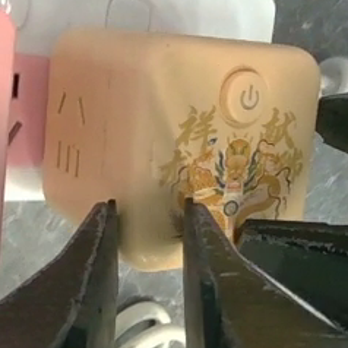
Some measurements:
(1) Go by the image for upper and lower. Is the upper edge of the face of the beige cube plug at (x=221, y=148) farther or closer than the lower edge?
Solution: closer
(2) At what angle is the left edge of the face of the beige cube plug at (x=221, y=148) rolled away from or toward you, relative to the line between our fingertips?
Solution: 29° toward
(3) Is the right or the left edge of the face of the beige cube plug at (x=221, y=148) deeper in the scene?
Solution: right
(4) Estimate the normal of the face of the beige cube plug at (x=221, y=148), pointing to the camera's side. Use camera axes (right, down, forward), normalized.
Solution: x=0.51, y=0.19, z=-0.84
